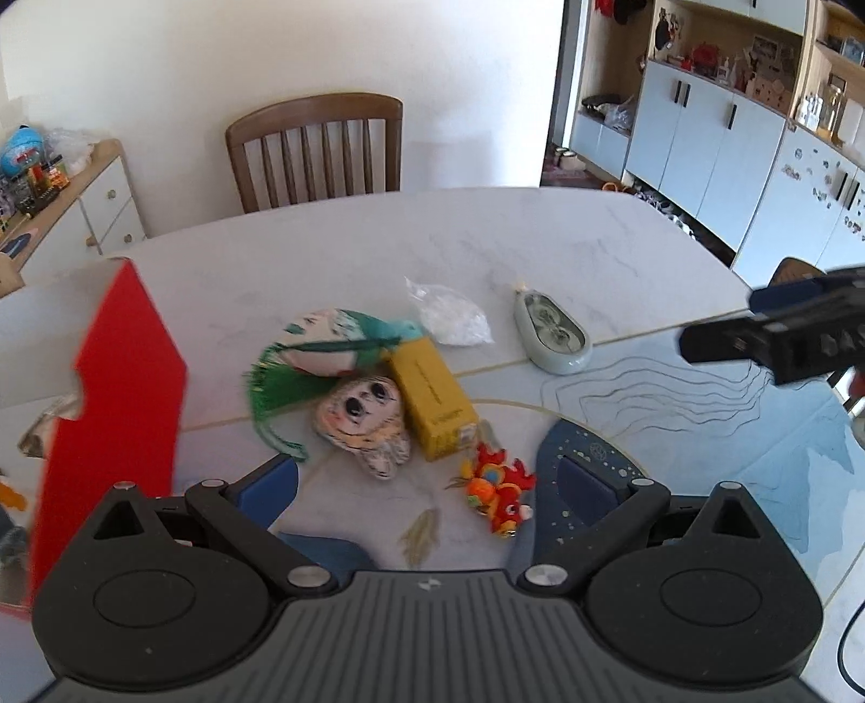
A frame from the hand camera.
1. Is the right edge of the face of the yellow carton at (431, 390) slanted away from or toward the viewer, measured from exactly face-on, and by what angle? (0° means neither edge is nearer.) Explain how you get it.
Normal (right, down, forward): x=0.06, y=-0.68, z=-0.73
Result: 4 deg away
